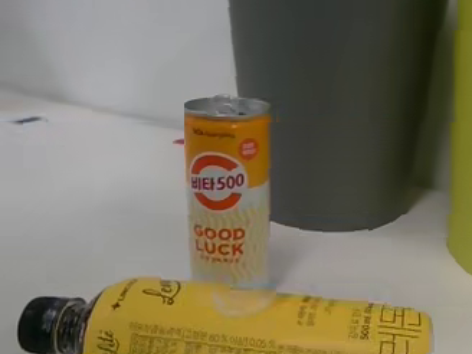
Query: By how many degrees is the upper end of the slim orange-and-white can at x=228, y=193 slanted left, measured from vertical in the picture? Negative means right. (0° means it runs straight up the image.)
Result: 2
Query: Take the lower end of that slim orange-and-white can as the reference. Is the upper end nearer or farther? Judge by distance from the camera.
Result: Nearer.
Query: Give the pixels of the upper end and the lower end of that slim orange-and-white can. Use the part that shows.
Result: x=224, y=95 and x=232, y=289
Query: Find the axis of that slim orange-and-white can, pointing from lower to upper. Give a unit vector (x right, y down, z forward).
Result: (-0.03, -0.94, -0.33)
